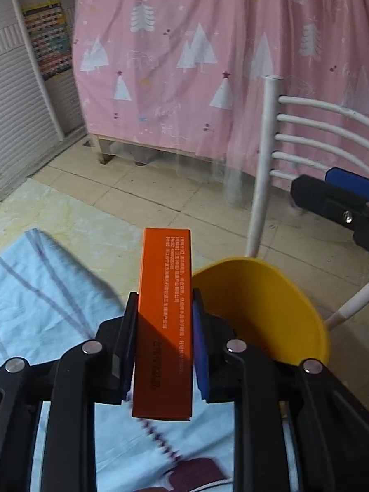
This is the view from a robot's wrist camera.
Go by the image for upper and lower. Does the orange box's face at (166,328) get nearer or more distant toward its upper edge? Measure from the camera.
more distant
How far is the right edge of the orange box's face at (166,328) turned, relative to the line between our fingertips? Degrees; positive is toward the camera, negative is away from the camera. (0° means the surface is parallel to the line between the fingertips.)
2
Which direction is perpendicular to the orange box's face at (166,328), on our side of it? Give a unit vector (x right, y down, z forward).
(0.04, -0.58, -0.82)
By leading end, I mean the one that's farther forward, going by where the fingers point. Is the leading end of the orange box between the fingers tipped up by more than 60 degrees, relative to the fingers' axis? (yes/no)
no
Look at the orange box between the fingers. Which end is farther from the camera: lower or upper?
upper
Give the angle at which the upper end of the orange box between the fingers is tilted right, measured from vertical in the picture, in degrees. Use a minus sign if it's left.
2
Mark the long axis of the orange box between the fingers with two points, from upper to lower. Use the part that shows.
(168,228) and (159,420)
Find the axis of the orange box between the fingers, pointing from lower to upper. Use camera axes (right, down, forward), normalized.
(-0.01, -0.82, 0.58)
